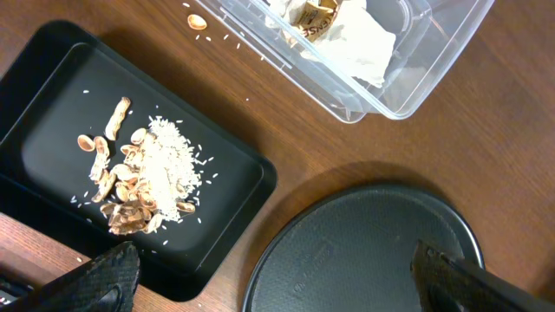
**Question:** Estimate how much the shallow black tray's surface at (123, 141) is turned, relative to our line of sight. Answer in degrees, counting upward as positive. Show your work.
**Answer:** Normal (right, down, forward): [0.19, 0.11, -0.97]
Result: -4

